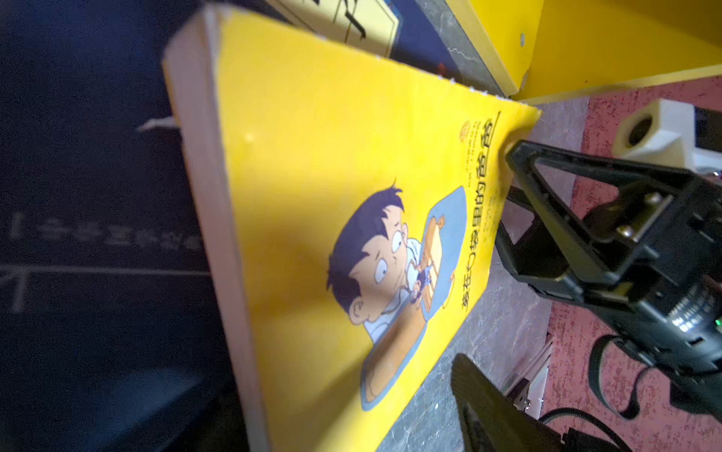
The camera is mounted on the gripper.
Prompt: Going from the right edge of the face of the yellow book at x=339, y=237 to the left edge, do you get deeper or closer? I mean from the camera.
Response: closer

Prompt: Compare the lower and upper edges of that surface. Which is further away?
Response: the lower edge

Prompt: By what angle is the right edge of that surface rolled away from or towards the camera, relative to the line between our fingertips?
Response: away from the camera by 46°

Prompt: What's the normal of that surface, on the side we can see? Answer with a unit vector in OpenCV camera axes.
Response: [0.73, 0.24, -0.64]

